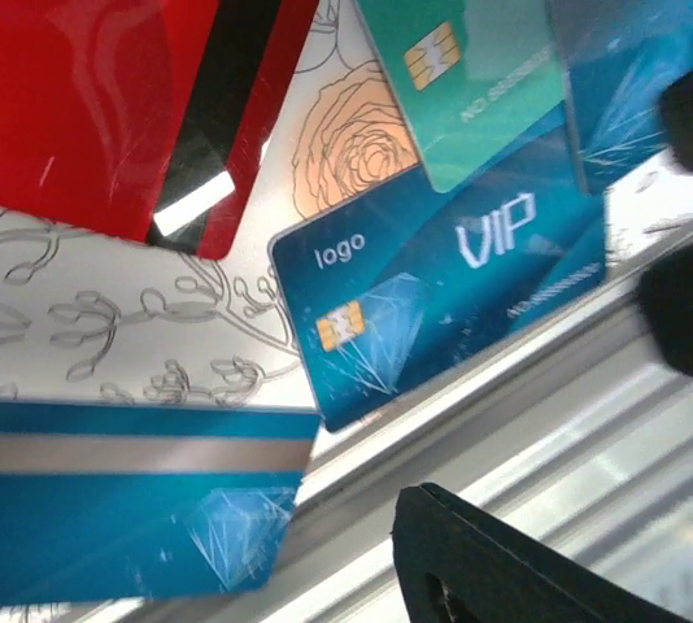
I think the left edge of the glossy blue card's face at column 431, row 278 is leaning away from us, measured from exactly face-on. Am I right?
no
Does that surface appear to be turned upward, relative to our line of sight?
no
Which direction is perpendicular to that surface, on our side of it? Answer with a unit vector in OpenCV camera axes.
x=0.56, y=0.36, z=-0.74
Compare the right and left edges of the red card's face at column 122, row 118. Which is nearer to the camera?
the left edge
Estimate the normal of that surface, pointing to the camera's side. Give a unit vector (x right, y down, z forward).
x=0.57, y=0.34, z=-0.75
